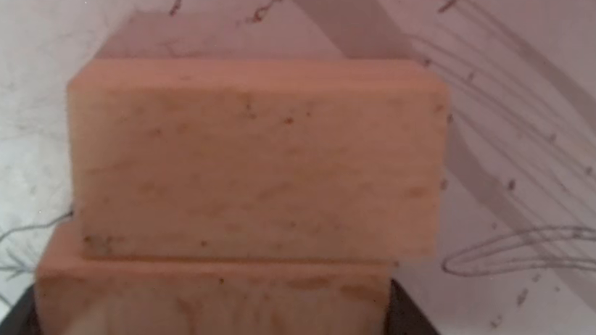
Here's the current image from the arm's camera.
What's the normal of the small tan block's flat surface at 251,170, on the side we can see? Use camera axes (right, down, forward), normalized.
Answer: (0.13, 0.44, -0.89)
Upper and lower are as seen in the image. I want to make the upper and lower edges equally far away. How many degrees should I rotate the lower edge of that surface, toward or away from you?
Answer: turn it 27° toward me
